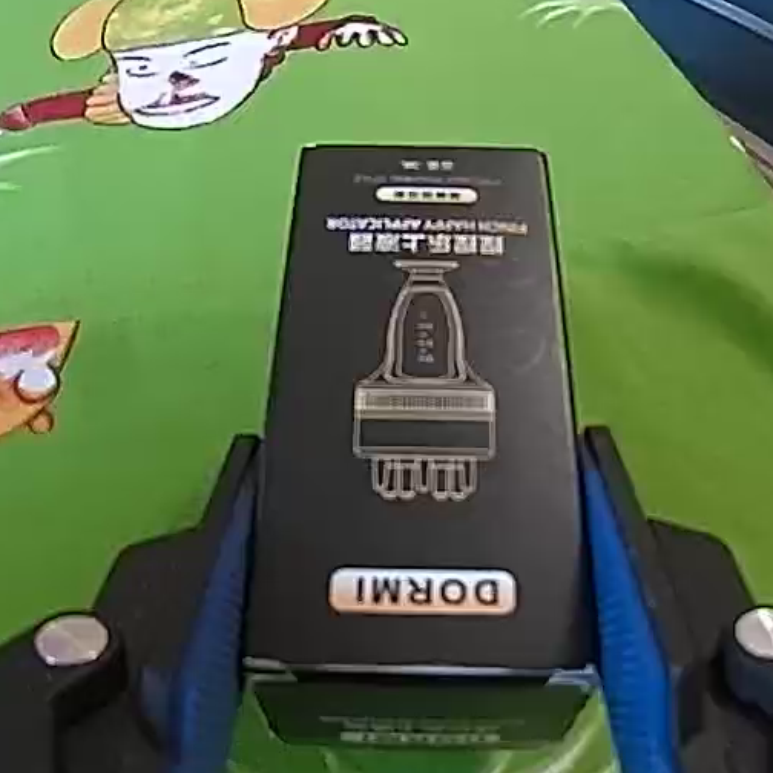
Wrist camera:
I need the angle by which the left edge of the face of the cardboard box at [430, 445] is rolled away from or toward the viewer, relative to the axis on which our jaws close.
0°
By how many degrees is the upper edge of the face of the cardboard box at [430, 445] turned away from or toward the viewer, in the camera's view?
30° away
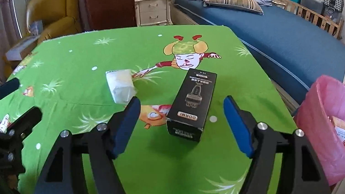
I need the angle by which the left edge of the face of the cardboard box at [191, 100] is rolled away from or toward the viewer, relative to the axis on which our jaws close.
1° toward
